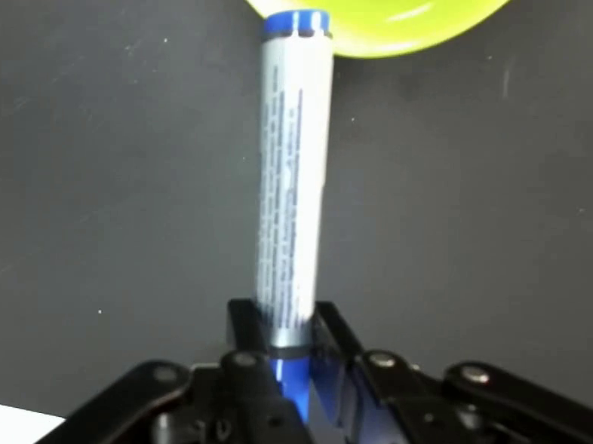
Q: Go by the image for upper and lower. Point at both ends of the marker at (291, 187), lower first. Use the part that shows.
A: (283, 348) and (301, 9)
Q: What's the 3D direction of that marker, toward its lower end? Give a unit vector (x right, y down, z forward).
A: [-0.04, 0.98, 0.21]
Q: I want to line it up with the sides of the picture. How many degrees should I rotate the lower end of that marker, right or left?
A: turn it right by 3 deg
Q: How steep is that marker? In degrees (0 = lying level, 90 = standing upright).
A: 20 deg
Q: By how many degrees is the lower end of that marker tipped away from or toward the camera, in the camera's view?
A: away by 9 deg
